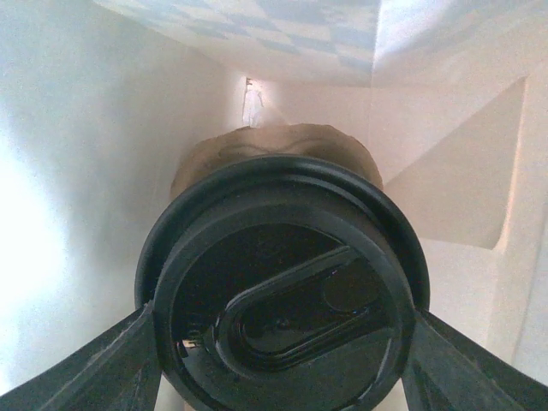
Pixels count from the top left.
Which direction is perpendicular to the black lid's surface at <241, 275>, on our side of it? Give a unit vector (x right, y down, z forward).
(-0.02, 0.12, -0.99)

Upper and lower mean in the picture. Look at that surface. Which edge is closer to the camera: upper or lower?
Upper

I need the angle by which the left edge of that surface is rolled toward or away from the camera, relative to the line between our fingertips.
0 deg

